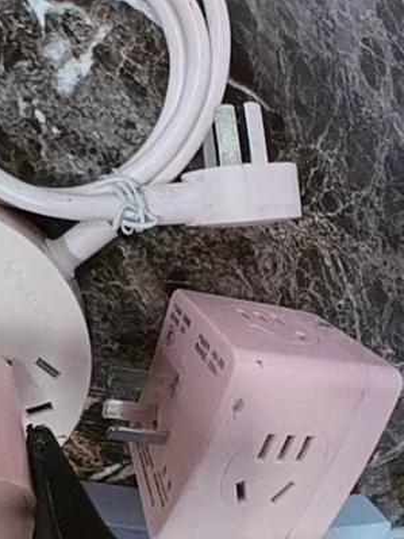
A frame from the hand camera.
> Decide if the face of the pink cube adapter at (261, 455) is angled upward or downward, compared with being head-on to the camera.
down
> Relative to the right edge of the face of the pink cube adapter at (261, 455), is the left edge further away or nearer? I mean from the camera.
nearer
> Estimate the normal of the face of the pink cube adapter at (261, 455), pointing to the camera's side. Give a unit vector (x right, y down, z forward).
[0.33, 0.23, -0.92]
